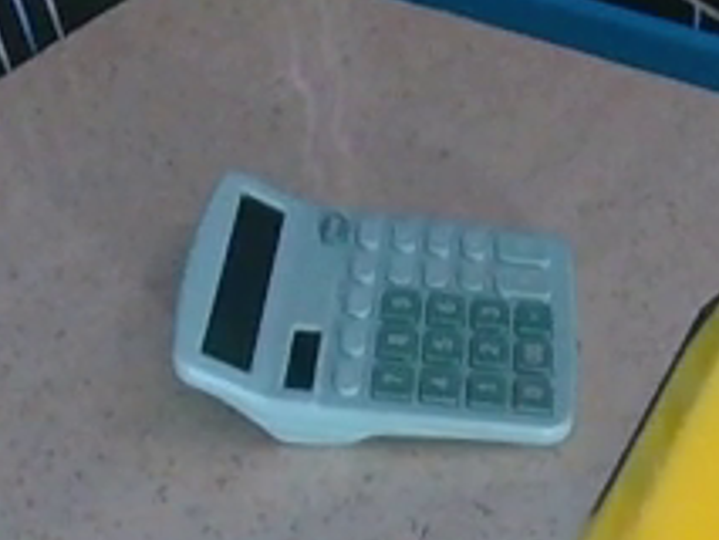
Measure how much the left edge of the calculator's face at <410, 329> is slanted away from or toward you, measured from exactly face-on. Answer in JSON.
{"direction": "toward", "degrees": 4}

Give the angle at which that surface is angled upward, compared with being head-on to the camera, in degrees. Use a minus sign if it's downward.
49

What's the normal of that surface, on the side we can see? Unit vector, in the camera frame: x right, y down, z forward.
x=0.03, y=-0.78, z=-0.63

